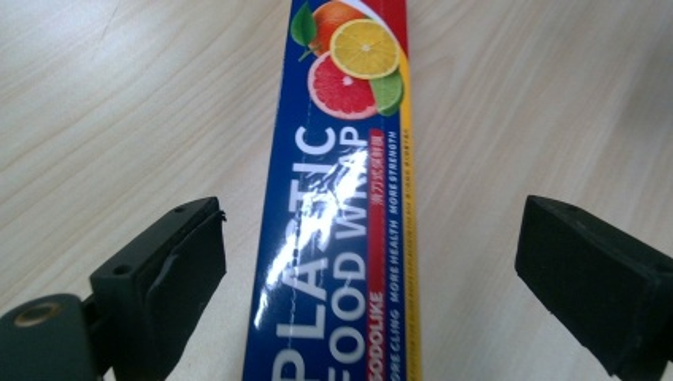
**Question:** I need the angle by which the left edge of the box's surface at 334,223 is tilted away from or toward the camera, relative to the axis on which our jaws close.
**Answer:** Toward the camera by 3°.

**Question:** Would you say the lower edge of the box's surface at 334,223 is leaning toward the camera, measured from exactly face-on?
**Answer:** Yes.

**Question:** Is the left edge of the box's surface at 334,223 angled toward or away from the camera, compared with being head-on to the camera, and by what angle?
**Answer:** Toward the camera by 3°.

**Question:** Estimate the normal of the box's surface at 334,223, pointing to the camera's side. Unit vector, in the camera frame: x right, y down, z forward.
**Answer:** (0.05, -0.37, -0.93)

